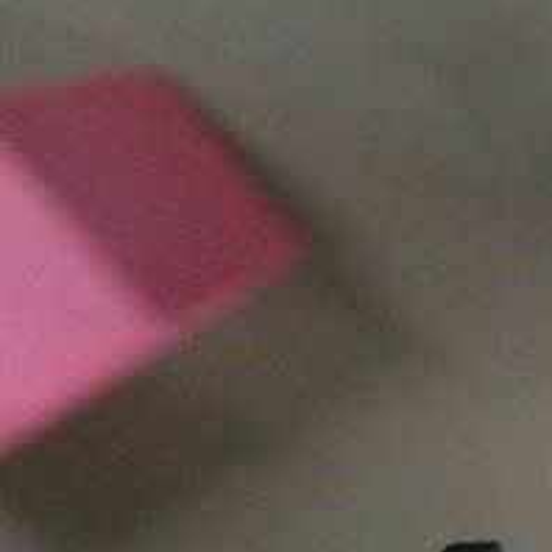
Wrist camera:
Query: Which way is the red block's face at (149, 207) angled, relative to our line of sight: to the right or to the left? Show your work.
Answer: Normal (right, down, forward): (0.64, -0.50, -0.58)
Result: Right
